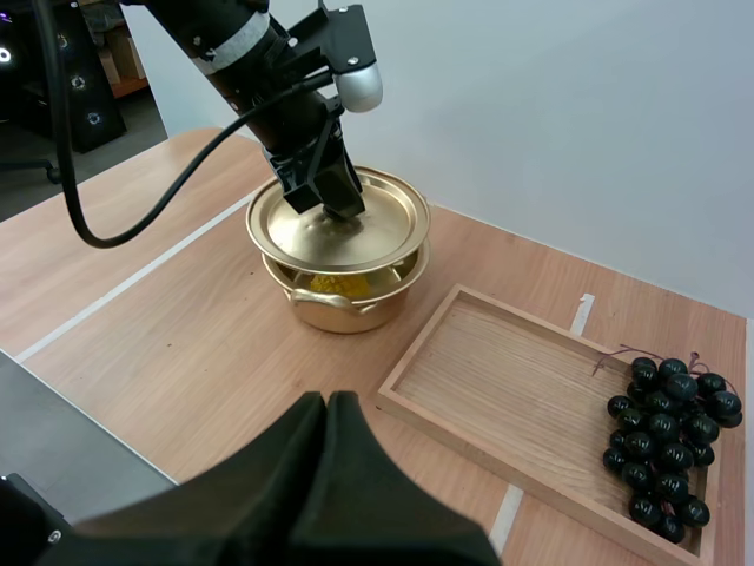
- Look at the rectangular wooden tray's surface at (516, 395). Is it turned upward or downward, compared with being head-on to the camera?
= Up.
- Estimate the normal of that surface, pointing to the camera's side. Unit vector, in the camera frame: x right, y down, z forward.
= [0.03, -0.71, -0.70]
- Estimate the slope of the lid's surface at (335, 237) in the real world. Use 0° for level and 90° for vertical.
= 3 degrees.
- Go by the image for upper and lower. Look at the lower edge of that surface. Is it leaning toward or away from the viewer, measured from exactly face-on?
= Toward.
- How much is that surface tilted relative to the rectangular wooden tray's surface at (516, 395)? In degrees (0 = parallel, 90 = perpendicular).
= 3 degrees.
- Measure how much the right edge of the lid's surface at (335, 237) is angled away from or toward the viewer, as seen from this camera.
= 2 degrees away.
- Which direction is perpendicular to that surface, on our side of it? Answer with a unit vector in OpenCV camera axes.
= [0.08, -0.69, -0.72]
